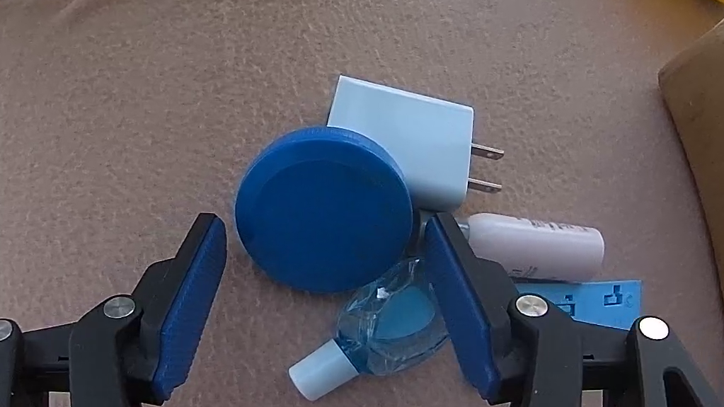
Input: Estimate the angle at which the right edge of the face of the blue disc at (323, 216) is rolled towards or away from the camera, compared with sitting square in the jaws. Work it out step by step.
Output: Normal (right, down, forward): x=0.06, y=0.42, z=-0.90
Line between the fingertips: x=1.00, y=-0.01, z=0.10
Result: towards the camera by 2°
